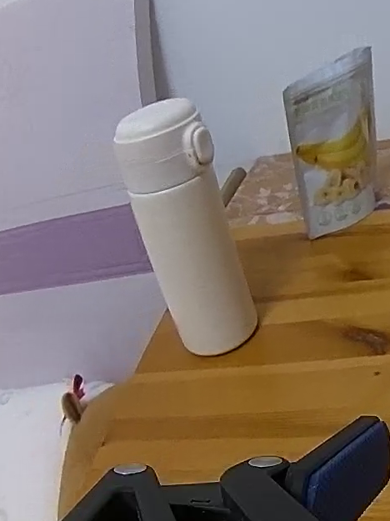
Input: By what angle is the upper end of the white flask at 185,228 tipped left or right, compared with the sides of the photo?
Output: left by 16 degrees
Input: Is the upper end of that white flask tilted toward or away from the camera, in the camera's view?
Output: toward
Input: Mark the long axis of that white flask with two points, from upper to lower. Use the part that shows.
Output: 154,102 and 226,351
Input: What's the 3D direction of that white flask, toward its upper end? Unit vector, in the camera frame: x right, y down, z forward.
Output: x=-0.28, y=-0.84, z=-0.46
